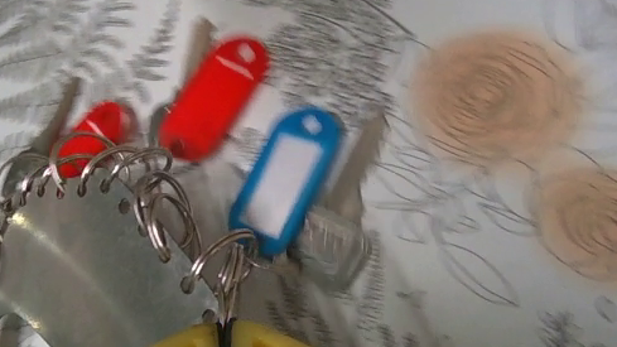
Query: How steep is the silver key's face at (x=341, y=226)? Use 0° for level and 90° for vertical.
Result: 1 degree
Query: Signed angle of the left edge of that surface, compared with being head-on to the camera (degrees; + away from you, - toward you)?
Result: 6
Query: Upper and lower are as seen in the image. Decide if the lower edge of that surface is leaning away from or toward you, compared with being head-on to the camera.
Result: toward me
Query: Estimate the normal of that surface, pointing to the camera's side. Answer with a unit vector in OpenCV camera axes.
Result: [-0.16, -0.28, -0.95]
